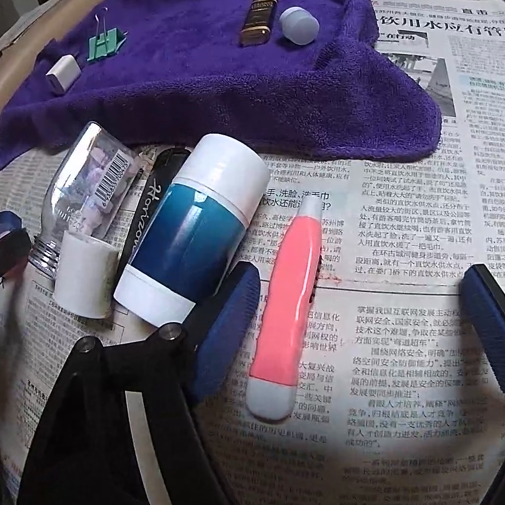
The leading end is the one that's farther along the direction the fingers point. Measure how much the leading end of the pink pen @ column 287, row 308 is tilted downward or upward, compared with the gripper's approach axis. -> Upward by 44°
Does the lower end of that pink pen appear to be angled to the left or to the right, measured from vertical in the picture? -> To the left
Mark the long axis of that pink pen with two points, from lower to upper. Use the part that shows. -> column 265, row 419 and column 313, row 195
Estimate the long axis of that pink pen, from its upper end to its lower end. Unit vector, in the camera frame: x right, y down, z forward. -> [-0.28, 0.93, -0.25]
